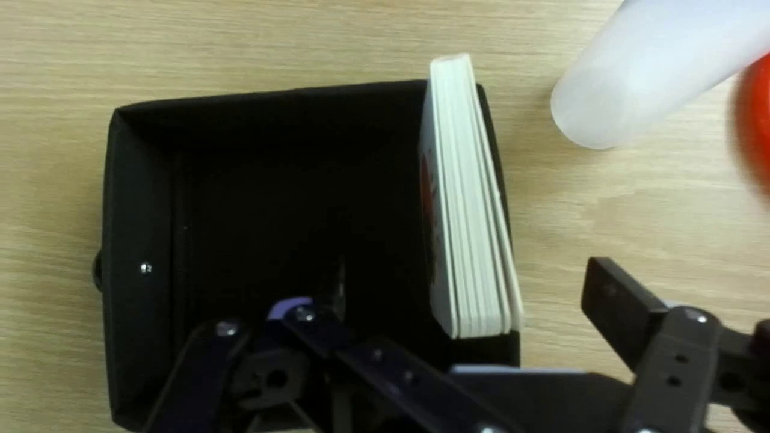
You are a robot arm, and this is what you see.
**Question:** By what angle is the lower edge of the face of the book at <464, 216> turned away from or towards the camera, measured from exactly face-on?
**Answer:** 6° towards.

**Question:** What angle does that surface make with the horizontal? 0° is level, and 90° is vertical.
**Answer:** 3°.

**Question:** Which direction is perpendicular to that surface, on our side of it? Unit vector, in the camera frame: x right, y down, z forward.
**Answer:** x=-0.06, y=-0.10, z=-0.99

